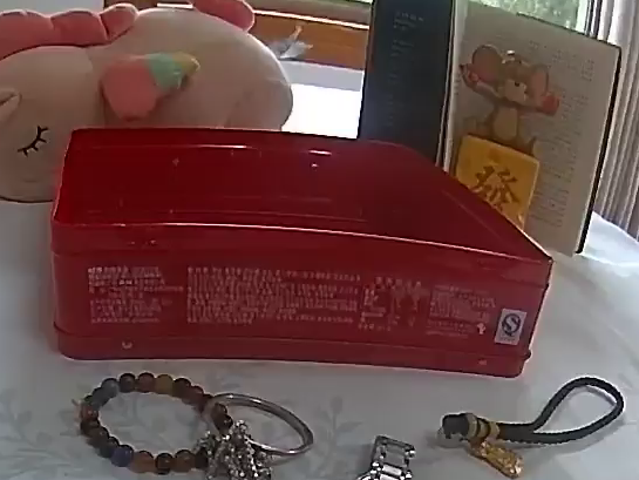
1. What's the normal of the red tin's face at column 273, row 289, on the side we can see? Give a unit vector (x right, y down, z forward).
[0.23, 0.33, -0.91]
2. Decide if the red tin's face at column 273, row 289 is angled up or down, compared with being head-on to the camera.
Down
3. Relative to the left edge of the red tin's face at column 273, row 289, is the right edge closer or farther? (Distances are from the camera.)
Farther
